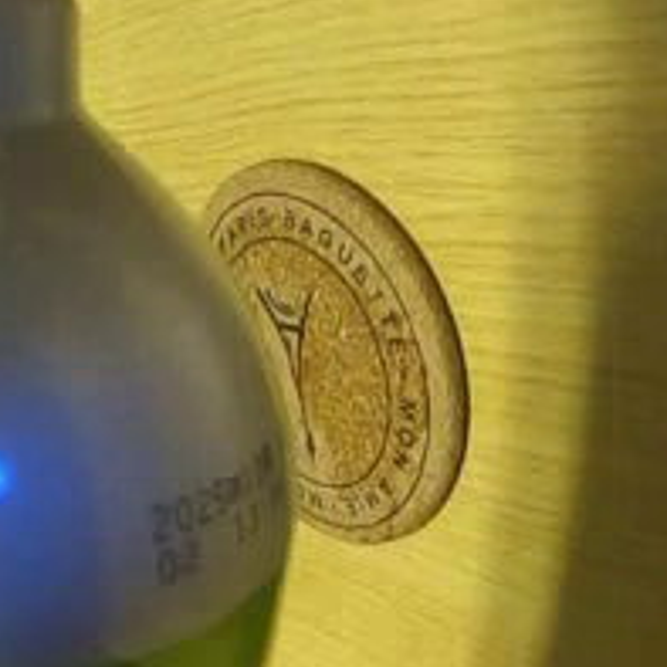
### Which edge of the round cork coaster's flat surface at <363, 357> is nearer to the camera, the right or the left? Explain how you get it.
Normal (right, down, forward): x=-0.74, y=0.25, z=-0.62
Result: right

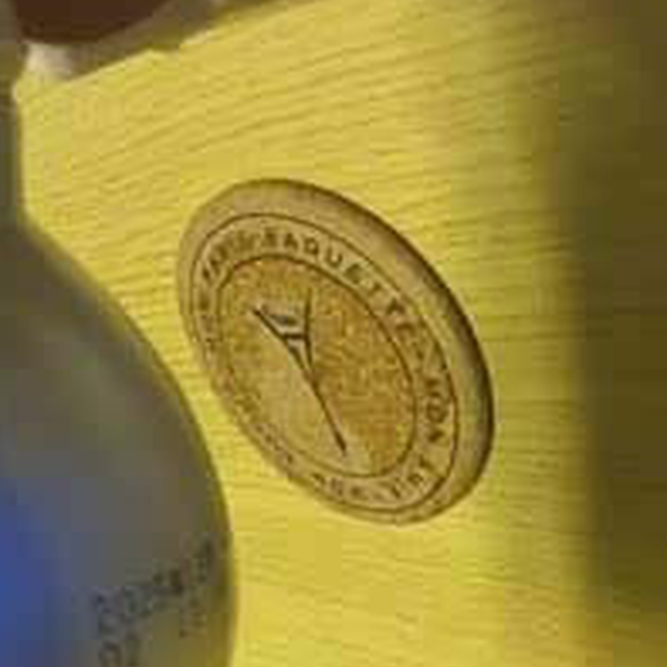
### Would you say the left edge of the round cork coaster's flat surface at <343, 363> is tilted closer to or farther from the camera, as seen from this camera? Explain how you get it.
Normal (right, down, forward): x=-0.64, y=0.44, z=-0.64
Result: farther

